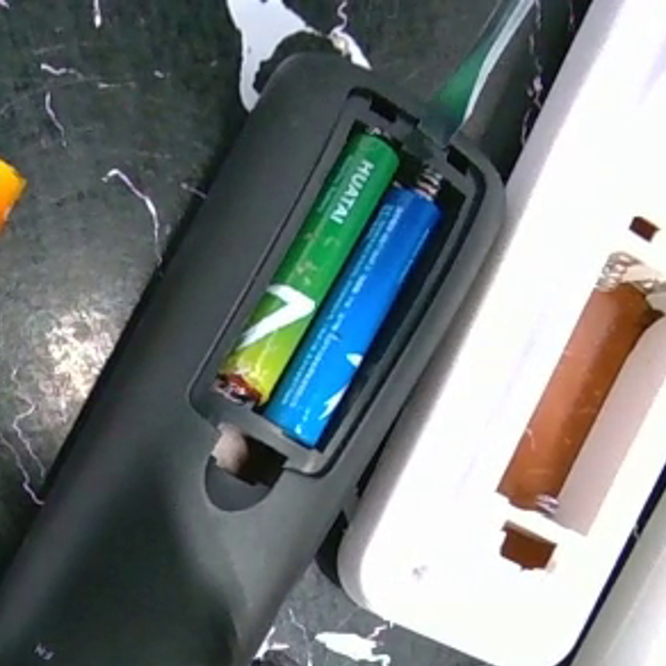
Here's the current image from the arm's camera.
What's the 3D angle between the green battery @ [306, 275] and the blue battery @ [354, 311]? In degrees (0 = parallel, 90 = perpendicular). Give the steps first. Ends: lower [236, 400]; upper [385, 135]
Axis, upper to lower (right, down, forward): [-0.47, 0.86, -0.22]
Other ends: upper [429, 173]; lower [286, 435]
Other axis, lower to upper: [0.45, -0.86, 0.23]
Result: 1°.
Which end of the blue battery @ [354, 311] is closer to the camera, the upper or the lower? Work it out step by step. Ends: upper [429, 173]; lower [286, 435]
Axis, lower to upper (right, down, forward): [0.45, -0.86, 0.23]
Result: Lower.
